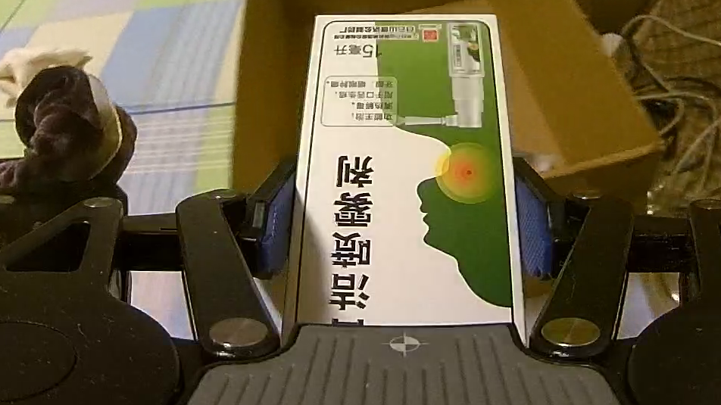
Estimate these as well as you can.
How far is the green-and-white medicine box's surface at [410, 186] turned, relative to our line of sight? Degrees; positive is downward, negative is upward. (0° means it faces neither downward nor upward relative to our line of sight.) -24
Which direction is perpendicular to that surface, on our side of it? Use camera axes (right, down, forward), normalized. x=-0.07, y=-0.39, z=-0.92
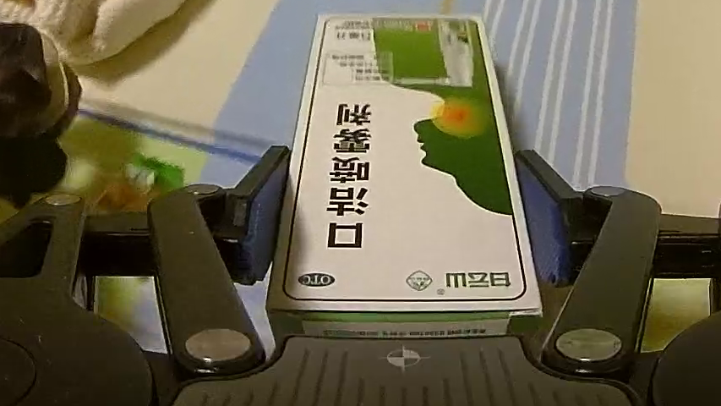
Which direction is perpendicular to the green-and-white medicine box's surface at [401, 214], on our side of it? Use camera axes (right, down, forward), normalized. x=-0.02, y=-0.57, z=-0.82
